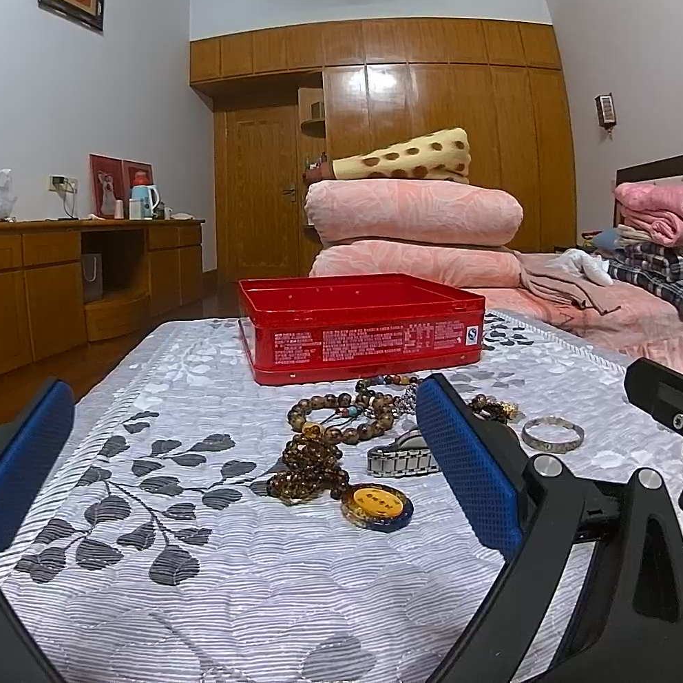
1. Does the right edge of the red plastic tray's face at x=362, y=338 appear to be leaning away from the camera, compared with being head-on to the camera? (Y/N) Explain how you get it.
Normal (right, down, forward): (0.30, 0.26, -0.92)
Result: Y
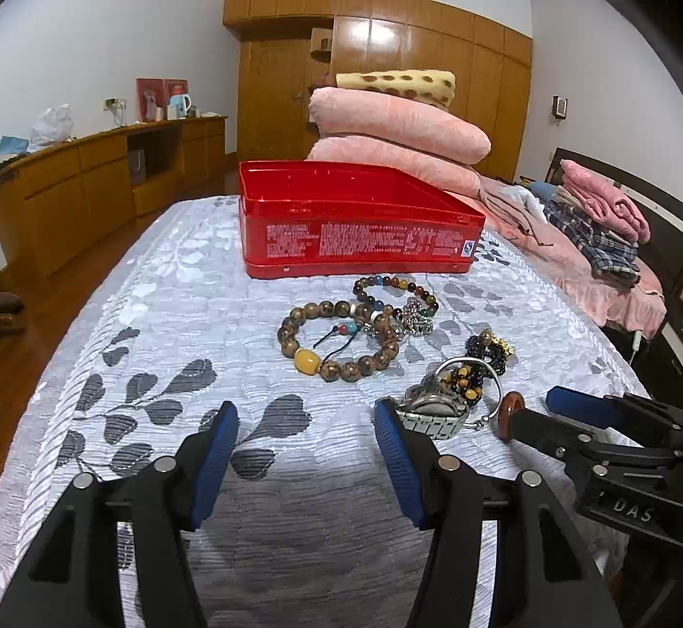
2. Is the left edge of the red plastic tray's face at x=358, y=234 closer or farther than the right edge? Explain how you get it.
Normal (right, down, forward): (0.31, 0.60, -0.74)
Result: Closer.
